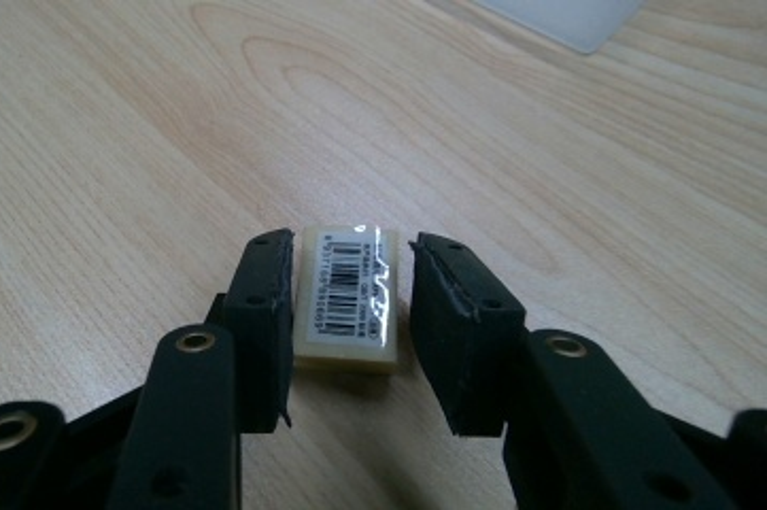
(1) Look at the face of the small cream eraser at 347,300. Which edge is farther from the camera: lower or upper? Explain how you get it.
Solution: Normal (right, down, forward): [0.08, -0.45, -0.89]
Result: The upper edge
